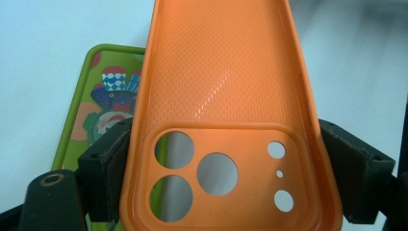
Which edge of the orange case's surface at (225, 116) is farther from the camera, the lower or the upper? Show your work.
Normal (right, down, forward): [0.02, -0.43, -0.90]
Result: The upper edge
